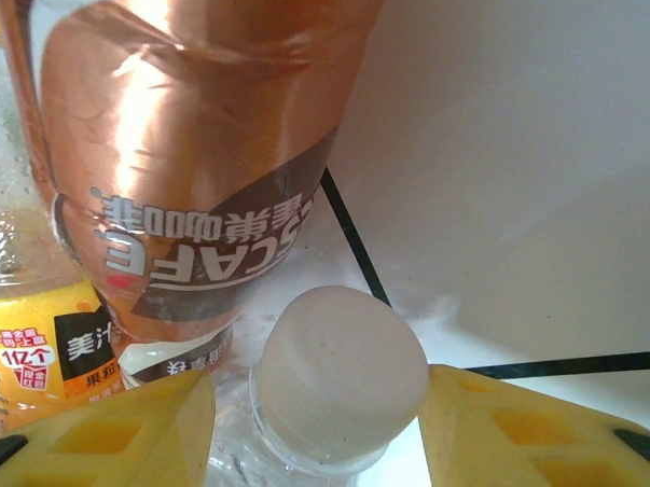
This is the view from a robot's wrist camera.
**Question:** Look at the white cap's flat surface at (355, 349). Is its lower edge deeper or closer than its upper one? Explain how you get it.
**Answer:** Normal (right, down, forward): x=0.21, y=-0.62, z=-0.76
Result: Closer

